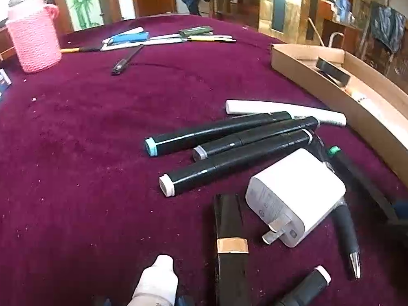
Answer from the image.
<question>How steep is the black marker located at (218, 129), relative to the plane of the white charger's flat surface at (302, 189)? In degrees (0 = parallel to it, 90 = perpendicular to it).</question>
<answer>3°</answer>
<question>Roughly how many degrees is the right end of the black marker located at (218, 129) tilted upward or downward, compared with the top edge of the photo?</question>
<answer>Up by 14°</answer>
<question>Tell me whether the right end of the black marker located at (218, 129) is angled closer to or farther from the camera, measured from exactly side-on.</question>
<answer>Farther</answer>
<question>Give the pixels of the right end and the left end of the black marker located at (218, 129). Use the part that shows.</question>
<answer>(290, 113) and (146, 150)</answer>
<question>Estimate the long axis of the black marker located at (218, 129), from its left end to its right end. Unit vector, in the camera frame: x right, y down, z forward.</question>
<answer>[0.88, -0.29, 0.37]</answer>
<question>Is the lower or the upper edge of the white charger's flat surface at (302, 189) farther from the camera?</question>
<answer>Upper</answer>
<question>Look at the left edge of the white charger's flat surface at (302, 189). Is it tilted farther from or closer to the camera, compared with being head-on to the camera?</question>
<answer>Closer</answer>
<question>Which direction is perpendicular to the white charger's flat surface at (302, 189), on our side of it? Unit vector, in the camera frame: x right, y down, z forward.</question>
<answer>[0.09, -0.75, -0.66]</answer>
